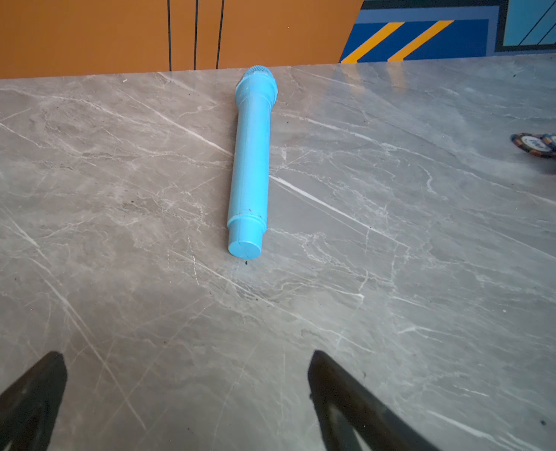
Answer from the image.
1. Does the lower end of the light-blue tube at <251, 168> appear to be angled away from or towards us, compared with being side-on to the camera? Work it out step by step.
Ends: lower <244, 258>; upper <259, 65>
Axis, upper to lower (right, down, forward): [0.00, 0.82, -0.57]
Result: towards us
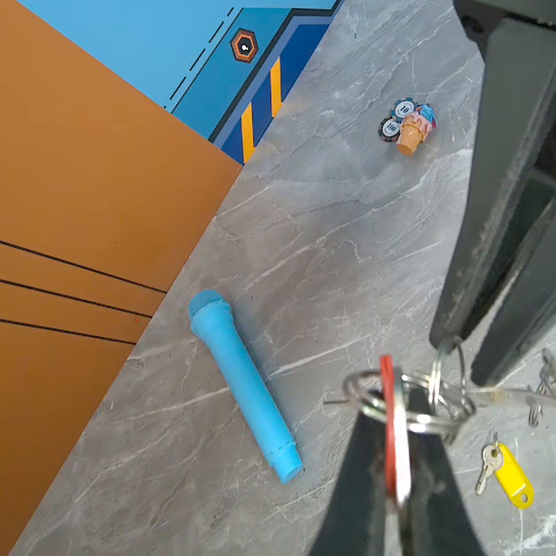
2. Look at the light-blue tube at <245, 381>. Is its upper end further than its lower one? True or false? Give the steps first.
Ends: upper <198, 293>; lower <295, 476>
Axis, lower to upper (right, down, forward): [-0.50, -0.69, 0.53]
Result: true
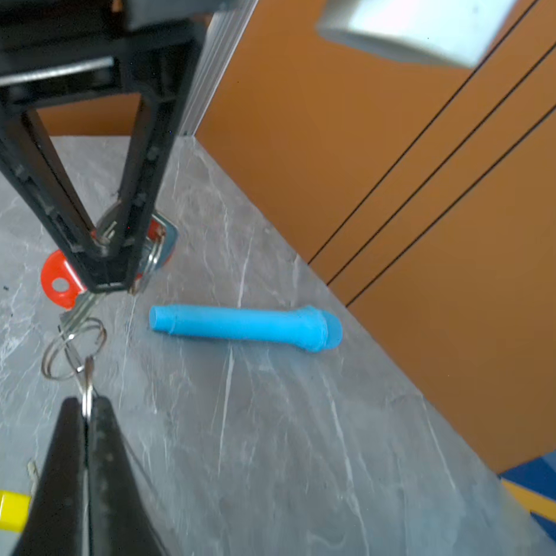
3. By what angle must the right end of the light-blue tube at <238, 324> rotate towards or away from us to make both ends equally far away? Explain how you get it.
Ends: right <341, 331>; left <149, 318>
Axis, left to right (right, down, forward): [0.81, 0.03, 0.59]
Result: turn it towards us by 32 degrees
